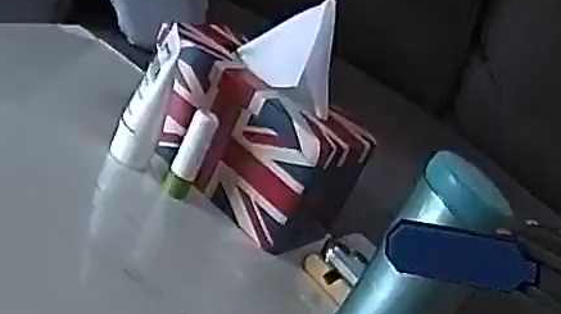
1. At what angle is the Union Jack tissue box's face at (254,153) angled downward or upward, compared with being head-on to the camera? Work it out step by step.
Normal (right, down, forward): [-0.46, 0.10, -0.88]
Result: Down by 7 degrees
